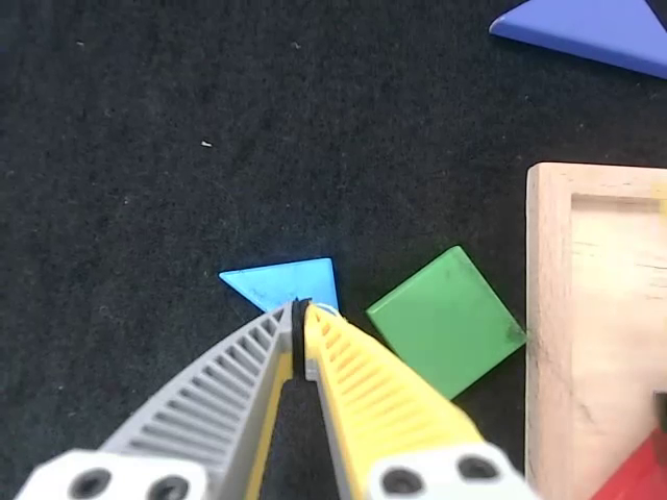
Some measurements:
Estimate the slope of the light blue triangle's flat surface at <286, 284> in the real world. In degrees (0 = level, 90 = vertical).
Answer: 8°
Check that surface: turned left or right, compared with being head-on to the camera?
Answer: Left
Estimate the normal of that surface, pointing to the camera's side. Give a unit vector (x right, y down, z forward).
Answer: (-0.07, -0.07, -0.99)
